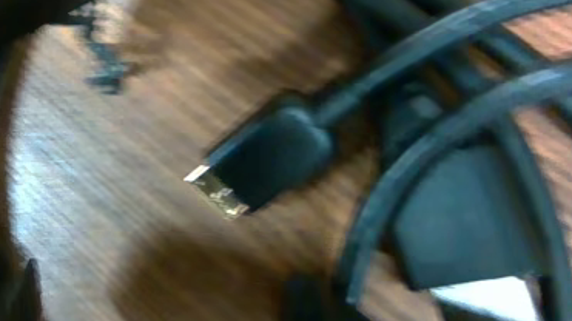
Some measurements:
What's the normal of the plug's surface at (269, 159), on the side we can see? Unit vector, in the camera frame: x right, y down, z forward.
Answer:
x=-0.09, y=0.31, z=-0.95
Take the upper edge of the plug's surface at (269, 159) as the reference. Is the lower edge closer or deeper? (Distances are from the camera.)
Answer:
deeper
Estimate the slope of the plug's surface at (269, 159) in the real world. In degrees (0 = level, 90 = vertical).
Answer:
18°
